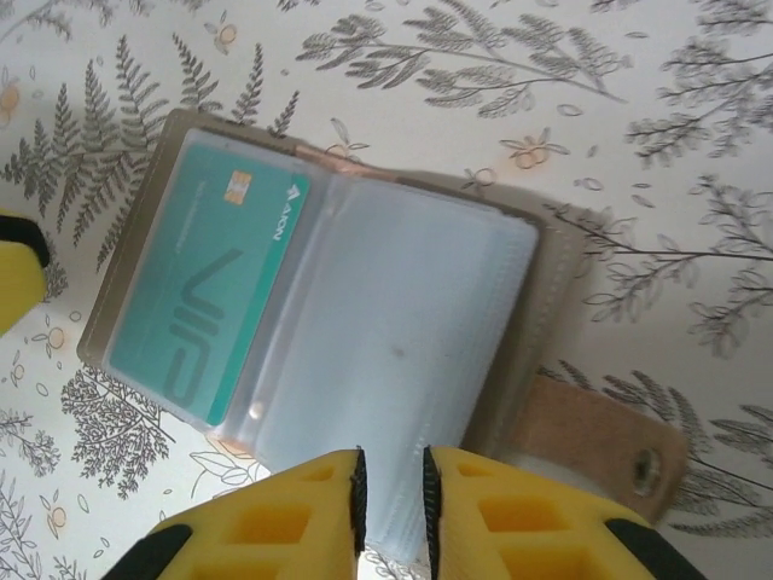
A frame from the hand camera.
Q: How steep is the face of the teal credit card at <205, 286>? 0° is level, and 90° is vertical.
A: 0°
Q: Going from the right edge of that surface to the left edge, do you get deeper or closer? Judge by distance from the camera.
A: deeper
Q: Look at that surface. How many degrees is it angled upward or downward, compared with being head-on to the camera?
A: 8° up
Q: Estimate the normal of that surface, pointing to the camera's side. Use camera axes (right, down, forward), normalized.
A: x=-0.34, y=-0.10, z=-0.94
